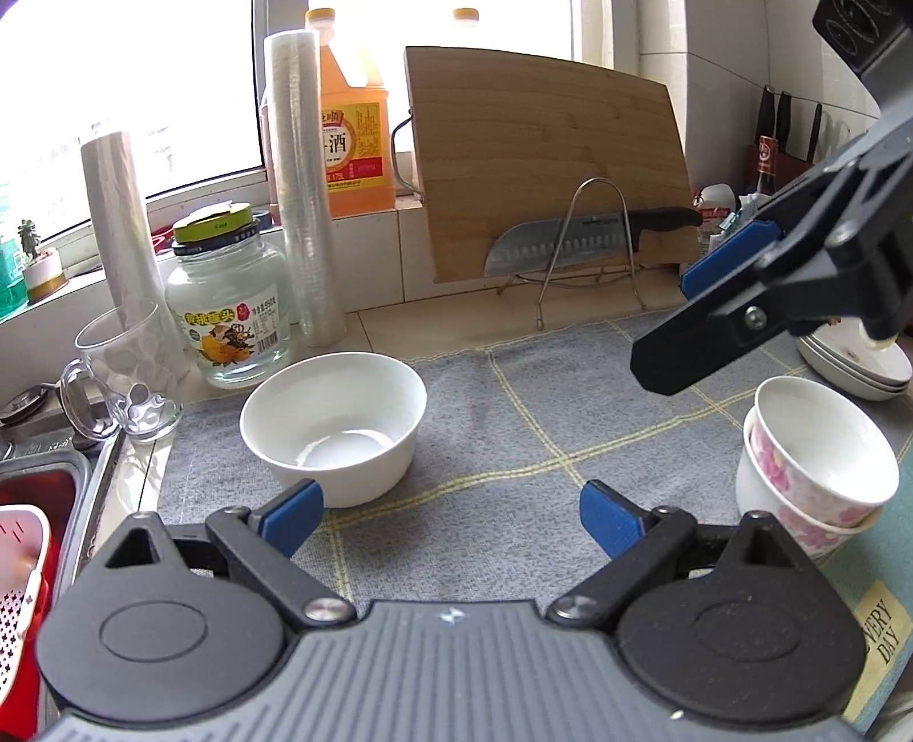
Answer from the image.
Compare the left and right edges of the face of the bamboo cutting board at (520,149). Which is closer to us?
the left edge

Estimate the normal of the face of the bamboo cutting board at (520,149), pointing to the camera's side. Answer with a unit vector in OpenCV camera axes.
[0.30, 0.14, -0.94]

